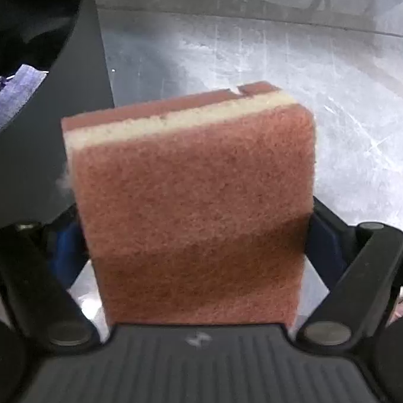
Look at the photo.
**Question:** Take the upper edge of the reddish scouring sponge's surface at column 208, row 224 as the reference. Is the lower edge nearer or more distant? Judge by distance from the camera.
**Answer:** More distant

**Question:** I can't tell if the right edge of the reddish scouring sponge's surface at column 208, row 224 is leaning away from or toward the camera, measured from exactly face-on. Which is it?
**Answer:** Away

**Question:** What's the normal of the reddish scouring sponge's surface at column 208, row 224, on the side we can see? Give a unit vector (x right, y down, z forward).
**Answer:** (0.25, 0.46, -0.85)

